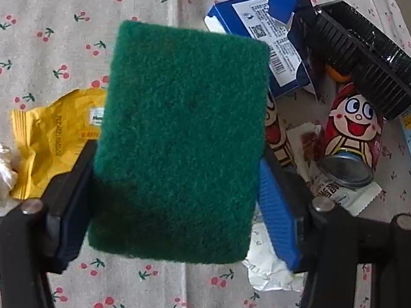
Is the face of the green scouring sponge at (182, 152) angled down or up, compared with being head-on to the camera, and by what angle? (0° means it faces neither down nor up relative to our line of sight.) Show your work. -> Normal (right, down, forward): [0.20, 0.02, -0.98]
Result: down by 1 deg
